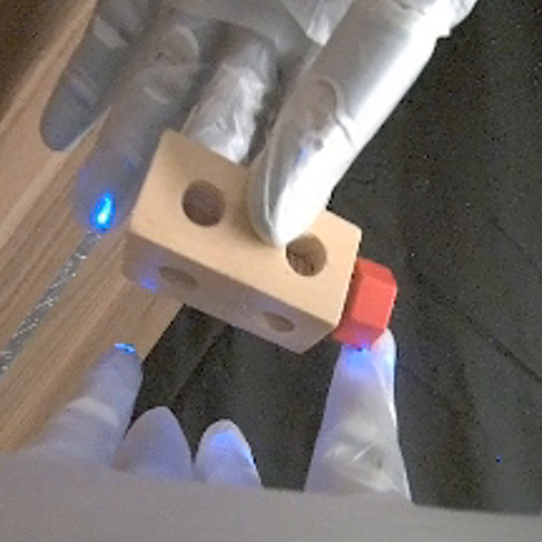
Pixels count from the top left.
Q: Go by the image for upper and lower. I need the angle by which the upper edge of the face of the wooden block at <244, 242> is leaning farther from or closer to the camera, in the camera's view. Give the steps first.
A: Normal (right, down, forward): [0.25, -0.37, -0.89]
Result: Farther by 25 deg.
